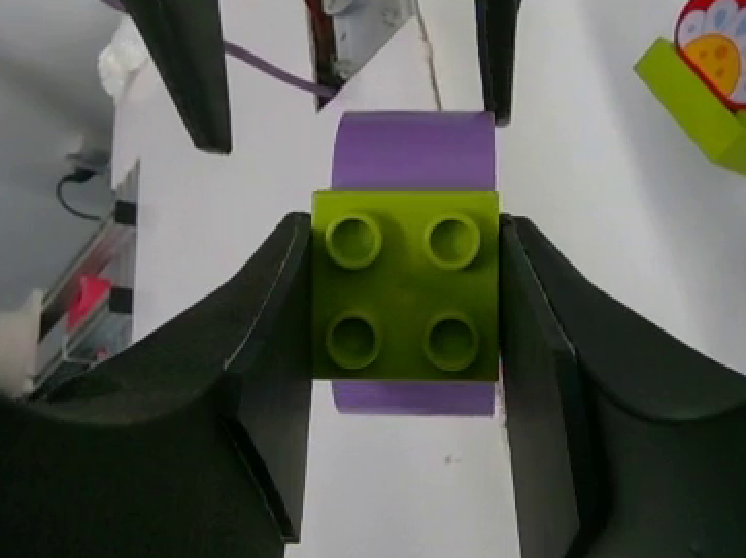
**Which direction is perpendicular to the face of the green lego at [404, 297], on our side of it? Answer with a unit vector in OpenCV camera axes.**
(-0.11, 0.13, -0.99)

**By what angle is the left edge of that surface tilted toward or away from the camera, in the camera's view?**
Away by 4°

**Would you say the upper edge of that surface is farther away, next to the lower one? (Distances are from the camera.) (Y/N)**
N

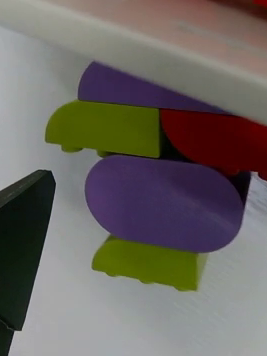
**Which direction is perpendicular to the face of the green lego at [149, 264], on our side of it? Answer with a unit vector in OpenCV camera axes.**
(-0.35, 0.38, -0.86)

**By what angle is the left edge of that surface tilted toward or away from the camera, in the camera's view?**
Away by 22°

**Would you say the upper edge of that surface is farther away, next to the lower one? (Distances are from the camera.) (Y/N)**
N

